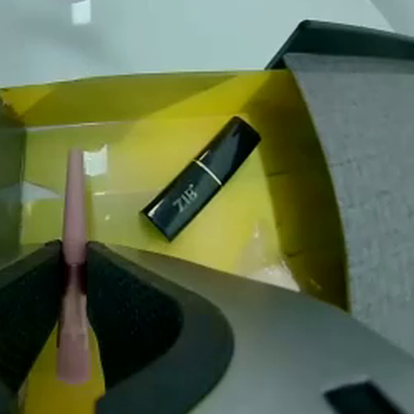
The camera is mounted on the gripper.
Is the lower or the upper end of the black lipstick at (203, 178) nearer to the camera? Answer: Lower.
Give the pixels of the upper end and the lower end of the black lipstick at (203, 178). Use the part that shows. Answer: (250, 125) and (154, 227)
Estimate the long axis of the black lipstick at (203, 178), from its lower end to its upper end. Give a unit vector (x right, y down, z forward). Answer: (0.65, -0.70, 0.30)
